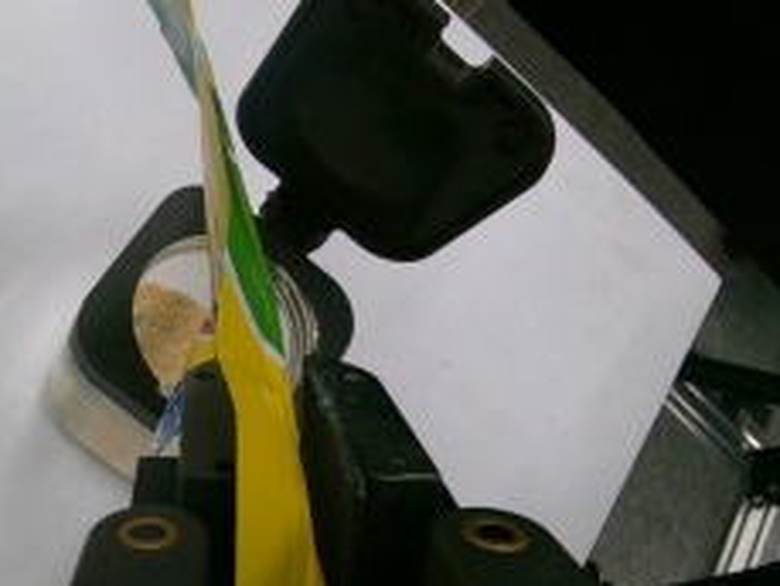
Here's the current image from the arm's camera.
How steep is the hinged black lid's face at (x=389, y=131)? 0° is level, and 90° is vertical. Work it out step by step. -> Normal (right, down, forward): (-0.35, 0.65, -0.67)
Up: (0.54, -0.35, -0.77)
Result: 84 degrees
